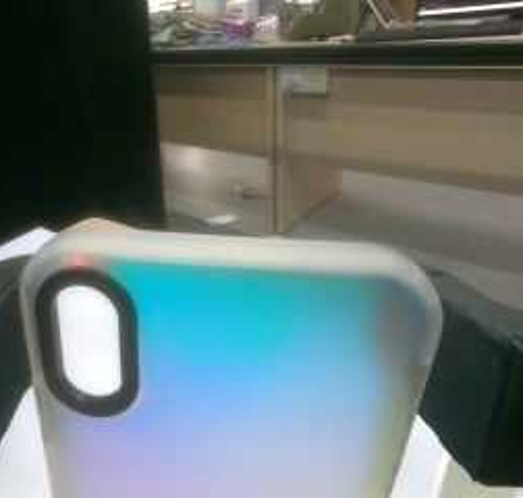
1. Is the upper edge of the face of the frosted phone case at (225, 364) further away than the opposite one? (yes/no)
no
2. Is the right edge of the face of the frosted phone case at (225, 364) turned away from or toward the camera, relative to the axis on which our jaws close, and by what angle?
toward the camera by 4°
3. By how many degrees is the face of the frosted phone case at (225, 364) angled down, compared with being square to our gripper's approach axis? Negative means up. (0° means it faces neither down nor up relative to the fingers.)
2
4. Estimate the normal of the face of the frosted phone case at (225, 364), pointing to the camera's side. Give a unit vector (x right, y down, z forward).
x=0.12, y=0.35, z=-0.93
